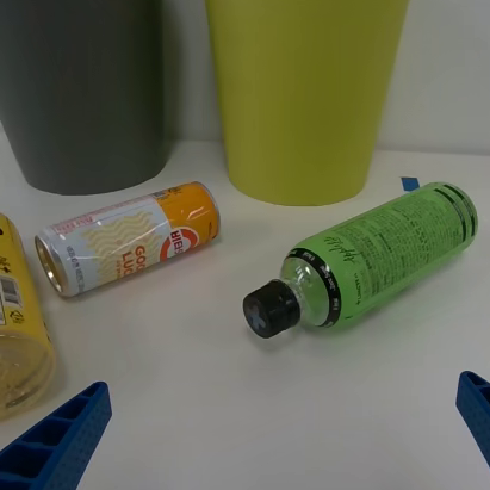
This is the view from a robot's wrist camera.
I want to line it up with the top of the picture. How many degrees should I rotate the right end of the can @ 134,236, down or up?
turn it down by 22°
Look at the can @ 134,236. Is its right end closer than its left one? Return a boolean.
false
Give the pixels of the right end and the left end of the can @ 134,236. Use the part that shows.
215,204 and 45,271
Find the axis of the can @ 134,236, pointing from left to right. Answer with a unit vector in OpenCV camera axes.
(0.78, -0.37, 0.51)
